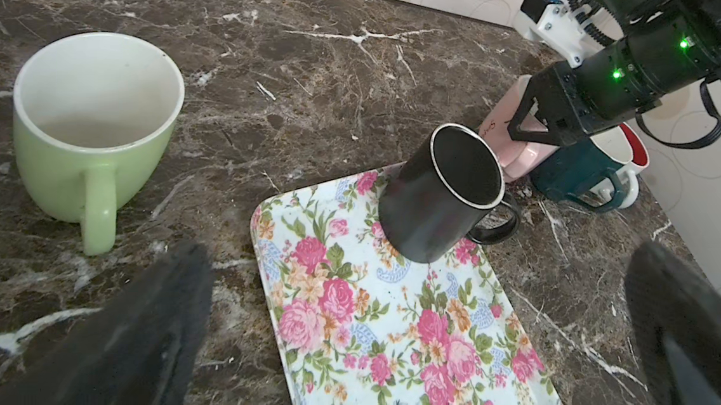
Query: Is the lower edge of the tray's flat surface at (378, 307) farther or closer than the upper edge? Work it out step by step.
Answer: Normal (right, down, forward): [0.42, -0.45, -0.79]
Result: Closer
